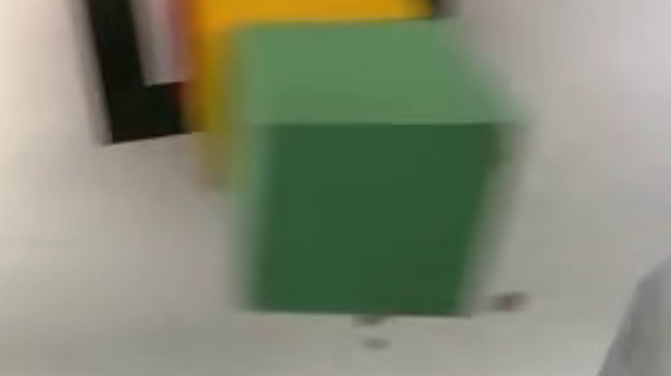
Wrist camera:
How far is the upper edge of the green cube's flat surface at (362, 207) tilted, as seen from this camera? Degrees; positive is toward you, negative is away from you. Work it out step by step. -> Normal (right, down, forward): (0.12, 0.52, -0.85)
Result: 33
